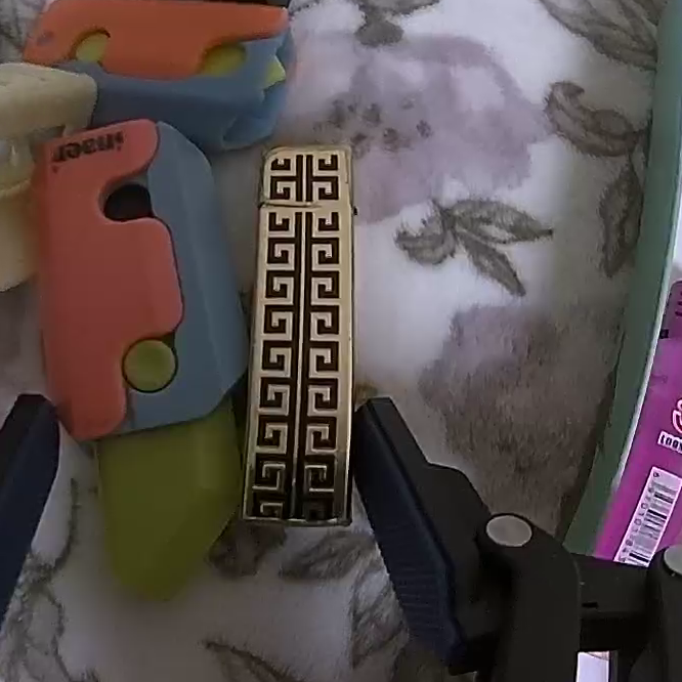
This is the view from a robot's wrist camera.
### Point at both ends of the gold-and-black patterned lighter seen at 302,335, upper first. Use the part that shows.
303,146 and 294,523

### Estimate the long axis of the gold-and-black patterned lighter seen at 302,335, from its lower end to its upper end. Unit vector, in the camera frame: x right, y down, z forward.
x=0.00, y=-0.98, z=0.20

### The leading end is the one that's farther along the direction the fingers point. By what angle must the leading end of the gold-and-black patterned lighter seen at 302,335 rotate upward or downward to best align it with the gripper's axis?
Turn it down by 55 deg

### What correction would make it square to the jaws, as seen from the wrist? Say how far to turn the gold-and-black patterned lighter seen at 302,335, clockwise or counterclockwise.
Turn it CCW by 4 deg

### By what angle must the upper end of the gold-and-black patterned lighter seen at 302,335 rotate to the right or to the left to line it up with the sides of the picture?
Turn it left by 1 deg

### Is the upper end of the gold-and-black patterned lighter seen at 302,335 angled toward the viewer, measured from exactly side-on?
No

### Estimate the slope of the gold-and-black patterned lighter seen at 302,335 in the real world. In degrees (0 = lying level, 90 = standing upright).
2 deg

